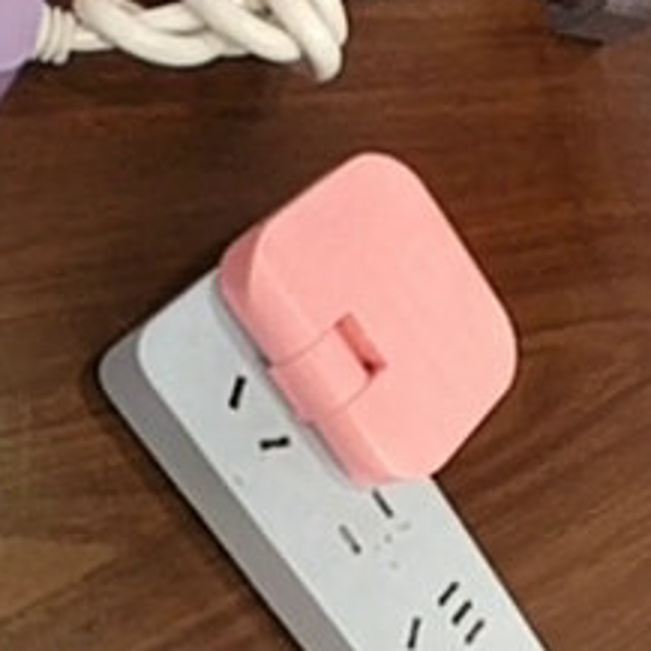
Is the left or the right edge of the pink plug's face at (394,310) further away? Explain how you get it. Normal (right, down, forward): x=0.56, y=-0.22, z=-0.80
Result: The right edge.
